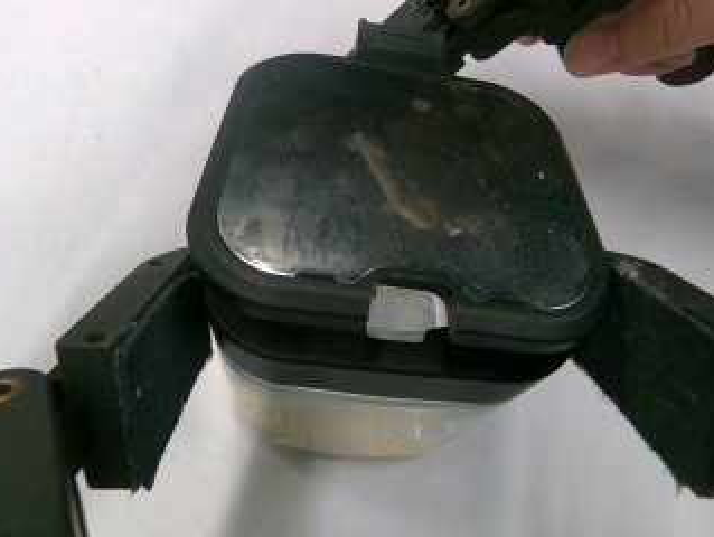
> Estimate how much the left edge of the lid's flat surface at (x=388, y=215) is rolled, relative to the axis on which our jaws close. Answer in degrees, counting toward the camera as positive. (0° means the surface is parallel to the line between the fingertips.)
7
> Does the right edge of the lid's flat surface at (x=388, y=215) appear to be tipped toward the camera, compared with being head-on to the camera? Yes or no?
no
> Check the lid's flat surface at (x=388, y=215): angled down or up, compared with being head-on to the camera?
up
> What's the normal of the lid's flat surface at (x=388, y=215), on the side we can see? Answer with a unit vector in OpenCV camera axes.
[0.14, -0.51, -0.85]
